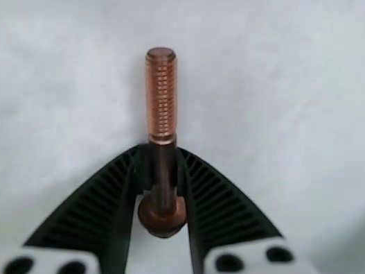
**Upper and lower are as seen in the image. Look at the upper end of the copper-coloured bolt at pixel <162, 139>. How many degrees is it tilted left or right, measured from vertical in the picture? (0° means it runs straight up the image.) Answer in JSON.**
{"direction": "left", "degrees": 1}

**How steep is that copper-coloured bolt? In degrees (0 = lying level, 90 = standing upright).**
5°.

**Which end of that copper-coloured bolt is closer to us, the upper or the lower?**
Upper.

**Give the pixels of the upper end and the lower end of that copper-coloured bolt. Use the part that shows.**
<160, 48> and <164, 237>

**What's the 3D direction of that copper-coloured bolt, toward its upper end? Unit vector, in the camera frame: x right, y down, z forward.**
[0.01, -0.88, -0.48]

